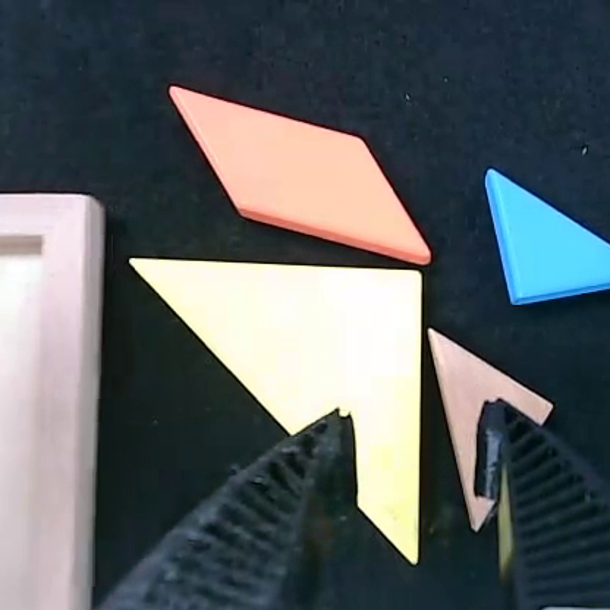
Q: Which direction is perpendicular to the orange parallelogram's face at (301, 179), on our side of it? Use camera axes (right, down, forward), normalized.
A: x=-0.06, y=-0.25, z=-0.97
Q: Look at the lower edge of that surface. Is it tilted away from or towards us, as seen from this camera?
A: towards
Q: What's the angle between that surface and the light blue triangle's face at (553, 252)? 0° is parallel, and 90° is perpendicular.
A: 3°
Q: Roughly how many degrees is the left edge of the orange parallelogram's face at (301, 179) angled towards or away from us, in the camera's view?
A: away by 3°
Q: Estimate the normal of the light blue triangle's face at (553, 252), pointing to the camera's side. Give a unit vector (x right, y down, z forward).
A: x=-0.11, y=-0.23, z=-0.97
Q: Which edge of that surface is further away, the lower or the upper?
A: upper
